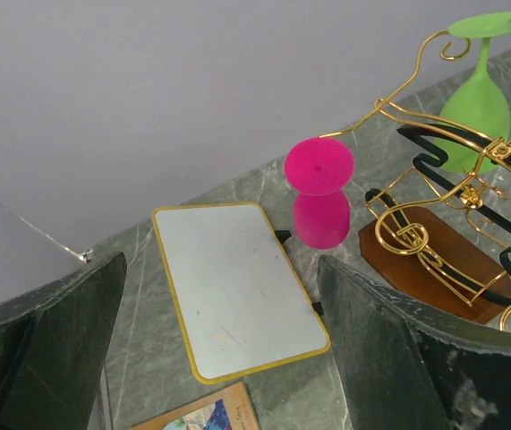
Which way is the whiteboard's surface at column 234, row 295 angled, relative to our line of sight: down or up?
Up.
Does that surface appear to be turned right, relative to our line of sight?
Yes.
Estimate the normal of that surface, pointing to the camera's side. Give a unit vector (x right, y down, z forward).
x=0.32, y=-0.68, z=-0.66
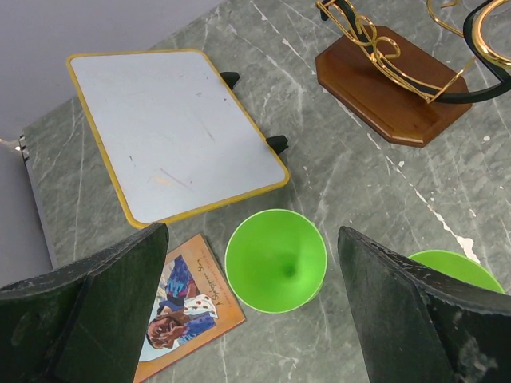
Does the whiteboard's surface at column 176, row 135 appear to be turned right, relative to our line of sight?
Yes.
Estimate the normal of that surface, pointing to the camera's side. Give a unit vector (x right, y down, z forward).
x=0.29, y=-0.58, z=-0.77
